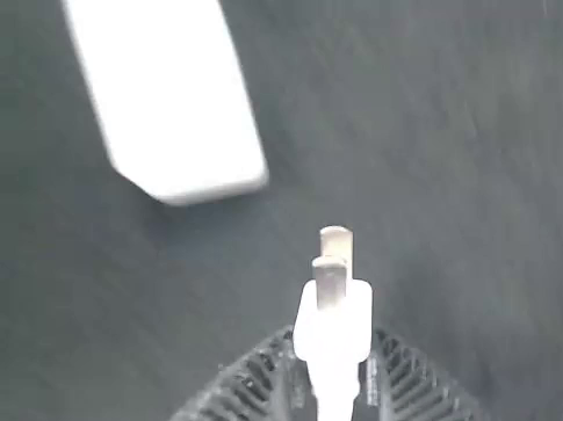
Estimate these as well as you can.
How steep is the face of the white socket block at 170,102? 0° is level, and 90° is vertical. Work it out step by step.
Normal (right, down, forward): (-0.02, 0.08, -1.00)
Up: (-0.02, 0.06, -1.00)
Result: 1 deg.
